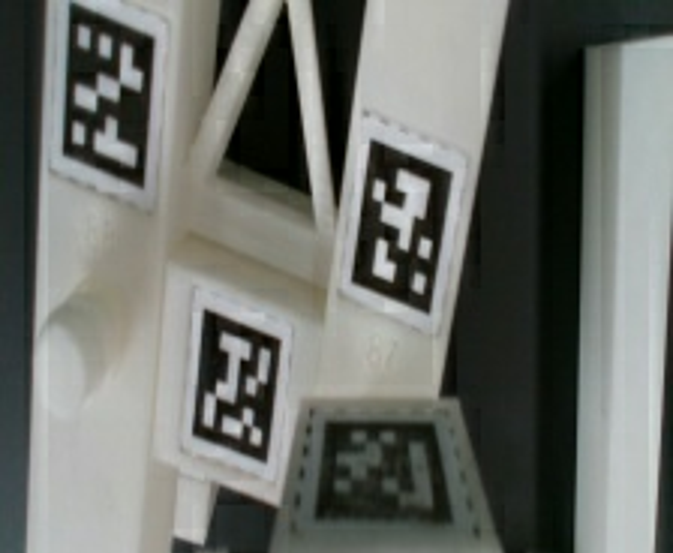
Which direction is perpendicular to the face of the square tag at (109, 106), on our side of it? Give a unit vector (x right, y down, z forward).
[-0.01, 0.21, -0.98]
